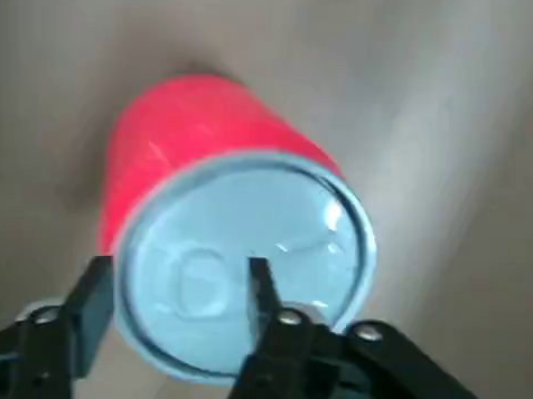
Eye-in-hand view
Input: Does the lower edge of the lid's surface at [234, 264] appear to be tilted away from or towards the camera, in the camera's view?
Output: away from the camera
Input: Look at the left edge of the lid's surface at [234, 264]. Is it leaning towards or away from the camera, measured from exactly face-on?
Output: towards the camera
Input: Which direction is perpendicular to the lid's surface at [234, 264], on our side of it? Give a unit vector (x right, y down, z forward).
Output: [0.28, 0.37, -0.89]
